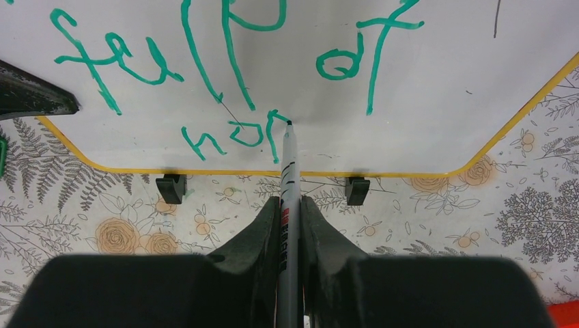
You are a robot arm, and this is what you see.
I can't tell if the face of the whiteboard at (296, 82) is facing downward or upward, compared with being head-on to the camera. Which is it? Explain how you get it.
Normal (right, down, forward): [0.00, 0.84, -0.54]
Result: down
